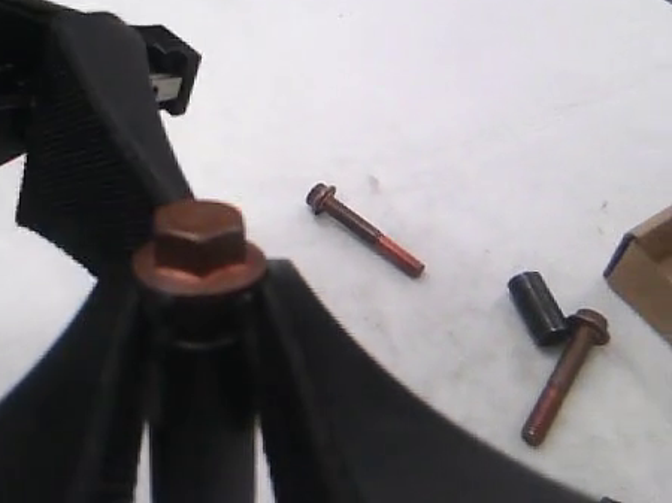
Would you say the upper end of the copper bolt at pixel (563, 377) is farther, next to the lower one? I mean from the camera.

Yes.

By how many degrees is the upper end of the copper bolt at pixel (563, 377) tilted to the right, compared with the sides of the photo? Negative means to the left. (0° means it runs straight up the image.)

28

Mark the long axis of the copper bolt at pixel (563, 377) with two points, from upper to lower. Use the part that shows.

(598, 312) and (528, 444)

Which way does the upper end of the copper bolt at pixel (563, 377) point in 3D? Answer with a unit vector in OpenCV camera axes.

x=0.56, y=-0.72, z=0.42

